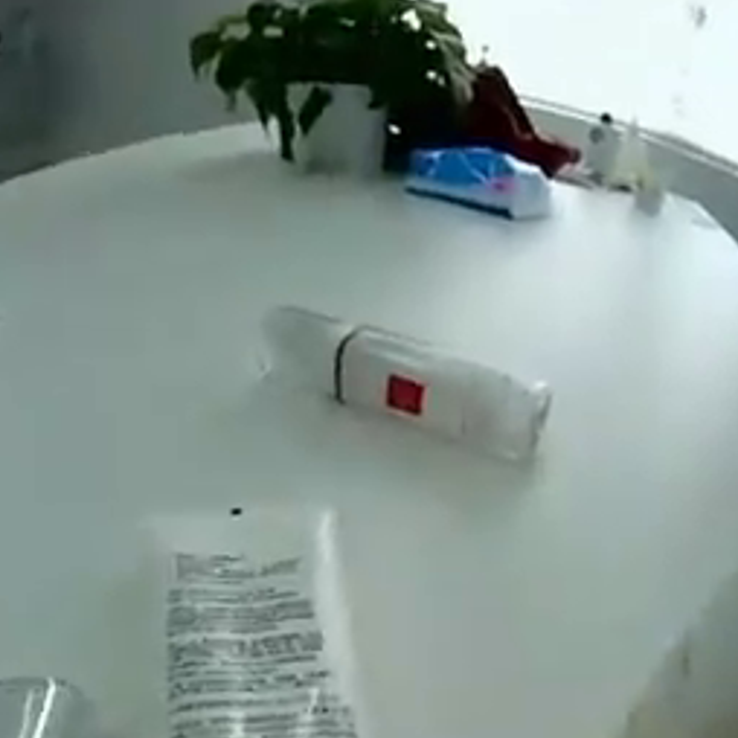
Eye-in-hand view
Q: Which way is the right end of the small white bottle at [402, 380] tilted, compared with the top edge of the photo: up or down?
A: down
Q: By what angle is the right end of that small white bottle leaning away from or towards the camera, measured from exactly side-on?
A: 20 degrees towards
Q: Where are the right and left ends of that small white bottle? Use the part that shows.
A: [542, 431] and [259, 338]
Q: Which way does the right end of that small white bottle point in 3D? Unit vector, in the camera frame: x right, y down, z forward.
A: (0.89, 0.27, -0.37)
